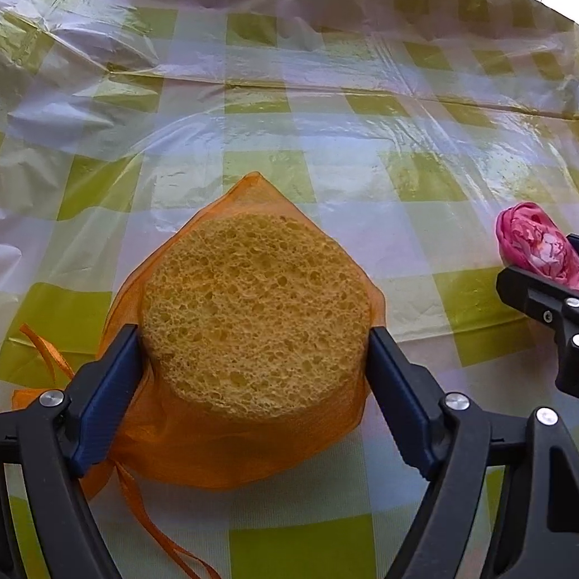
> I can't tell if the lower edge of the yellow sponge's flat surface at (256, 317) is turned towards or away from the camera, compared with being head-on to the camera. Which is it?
Towards.
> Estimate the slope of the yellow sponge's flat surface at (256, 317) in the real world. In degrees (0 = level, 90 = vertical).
6 degrees.
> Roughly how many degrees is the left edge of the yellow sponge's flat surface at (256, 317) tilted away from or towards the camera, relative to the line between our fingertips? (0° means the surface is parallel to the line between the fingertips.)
Towards by 2 degrees.
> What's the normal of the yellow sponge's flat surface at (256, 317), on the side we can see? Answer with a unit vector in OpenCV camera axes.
x=0.15, y=-0.43, z=-0.89
